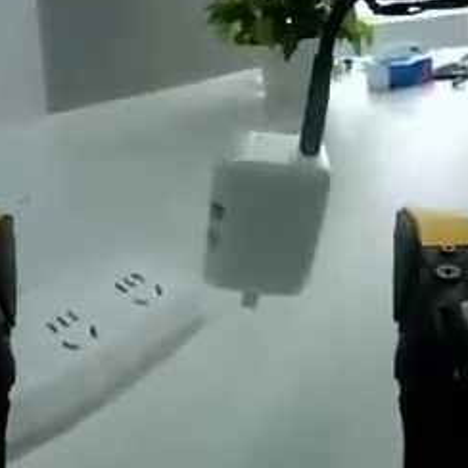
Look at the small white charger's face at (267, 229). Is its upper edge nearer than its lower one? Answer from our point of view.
Yes
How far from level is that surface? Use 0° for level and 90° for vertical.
87°
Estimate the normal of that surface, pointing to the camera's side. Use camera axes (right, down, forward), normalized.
(-0.13, 0.43, -0.89)
